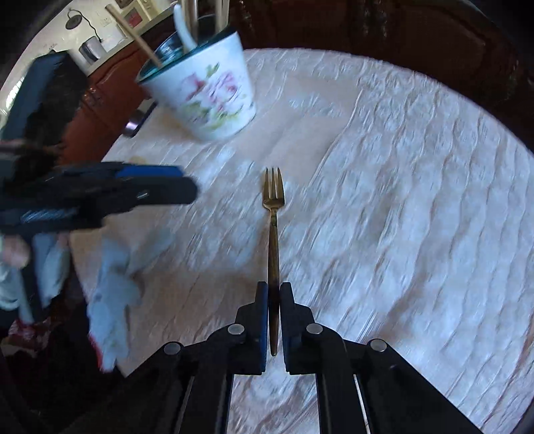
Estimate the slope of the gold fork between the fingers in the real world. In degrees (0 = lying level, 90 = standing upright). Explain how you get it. Ends: lower (274, 356); upper (272, 168)
Axis, upper to lower (right, down, forward): (-0.01, 0.83, -0.56)
Up: (-0.25, -0.44, -0.86)
Result: 7 deg.
